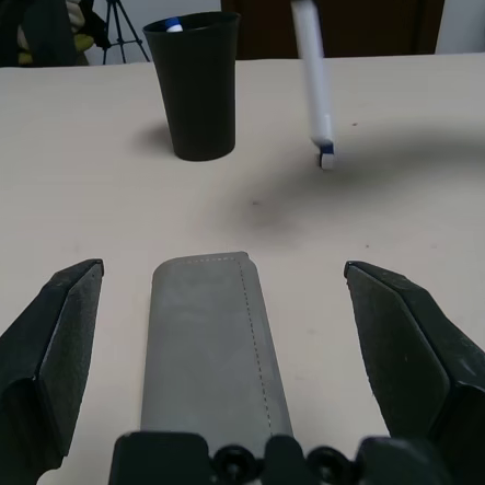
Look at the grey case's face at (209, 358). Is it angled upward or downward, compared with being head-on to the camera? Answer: Up
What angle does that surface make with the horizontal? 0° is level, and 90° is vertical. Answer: 2 degrees
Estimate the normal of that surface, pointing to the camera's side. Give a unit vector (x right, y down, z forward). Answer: x=-0.05, y=-0.78, z=-0.62
